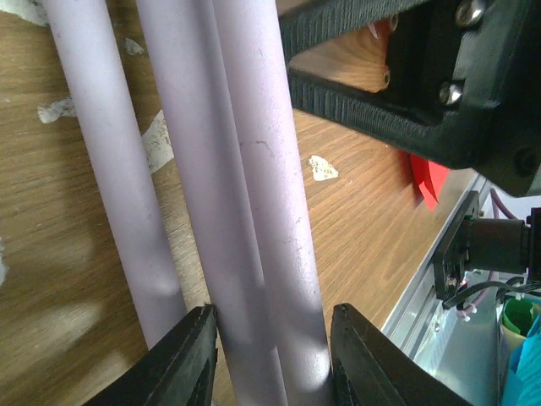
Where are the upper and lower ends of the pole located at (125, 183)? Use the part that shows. (73, 0) and (171, 339)
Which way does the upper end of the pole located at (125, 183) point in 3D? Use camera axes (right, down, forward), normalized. [-0.20, -0.96, -0.19]
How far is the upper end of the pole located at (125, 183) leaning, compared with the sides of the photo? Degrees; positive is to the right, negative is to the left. -16
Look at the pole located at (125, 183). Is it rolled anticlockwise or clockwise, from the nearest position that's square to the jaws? Anticlockwise.
